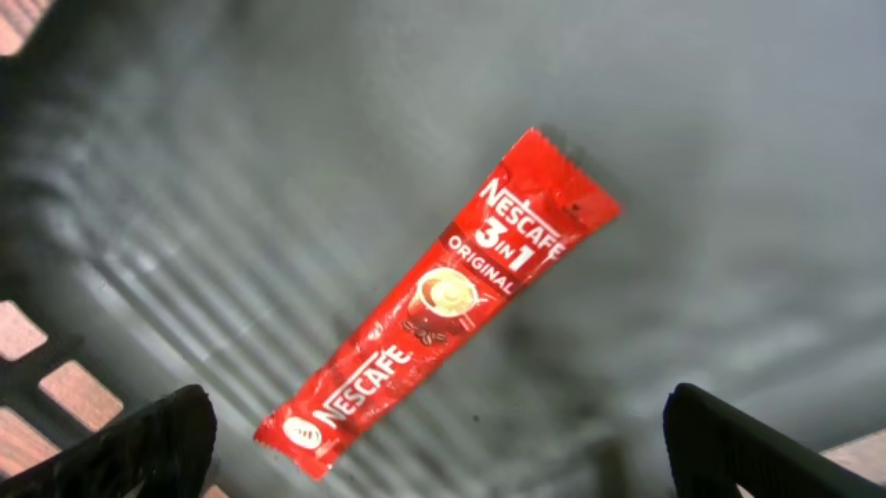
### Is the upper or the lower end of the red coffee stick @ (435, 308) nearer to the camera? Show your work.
Ends: lower (281, 468); upper (574, 162)
Axis, upper to lower (right, down, forward): (-0.63, 0.69, 0.36)
Result: upper

